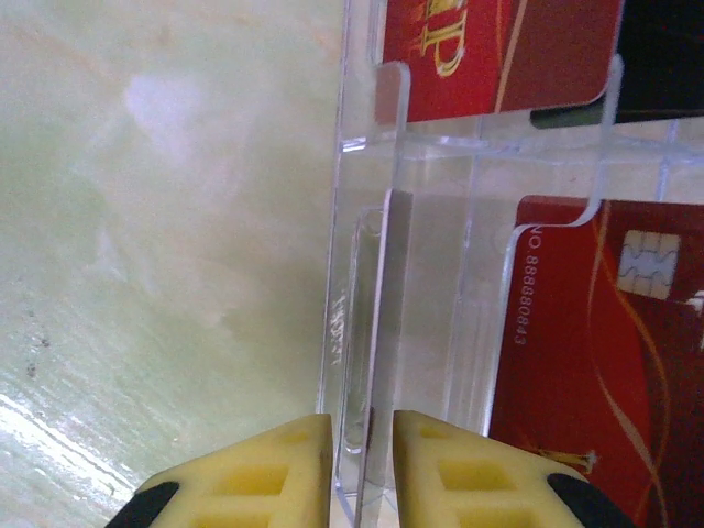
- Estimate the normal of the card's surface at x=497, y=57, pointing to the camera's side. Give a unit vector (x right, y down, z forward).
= x=-0.79, y=0.04, z=-0.62
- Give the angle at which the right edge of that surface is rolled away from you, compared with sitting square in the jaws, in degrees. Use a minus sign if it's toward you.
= -51
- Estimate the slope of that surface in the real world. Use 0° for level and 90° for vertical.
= 65 degrees
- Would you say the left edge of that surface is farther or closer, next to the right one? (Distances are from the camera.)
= farther
